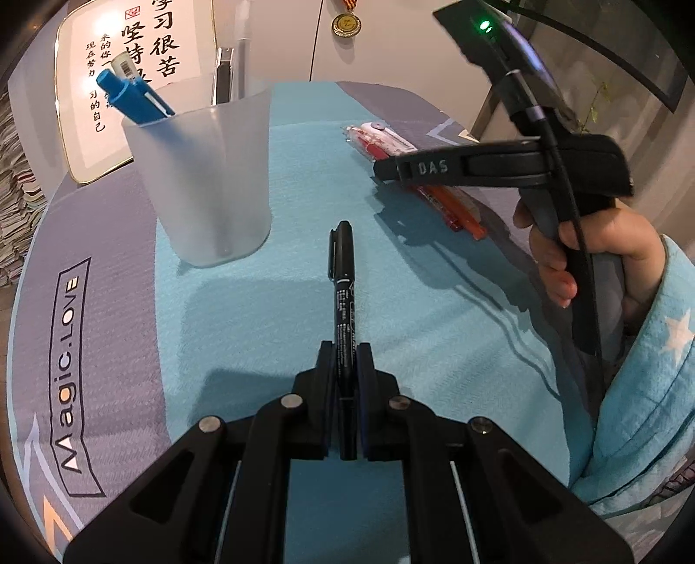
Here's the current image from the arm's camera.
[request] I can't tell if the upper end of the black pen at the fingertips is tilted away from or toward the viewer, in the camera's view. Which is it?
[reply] Away from the viewer
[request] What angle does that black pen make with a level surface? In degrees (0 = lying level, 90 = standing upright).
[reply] 2°
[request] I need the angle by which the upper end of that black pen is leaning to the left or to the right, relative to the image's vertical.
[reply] 2° to the left
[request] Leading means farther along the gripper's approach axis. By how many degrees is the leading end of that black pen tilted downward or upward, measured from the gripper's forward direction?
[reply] 45° upward
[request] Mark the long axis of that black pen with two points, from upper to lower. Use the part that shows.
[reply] (341, 221) and (348, 460)
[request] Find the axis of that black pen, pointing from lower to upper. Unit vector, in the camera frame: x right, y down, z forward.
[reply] x=-0.03, y=-0.87, z=0.50
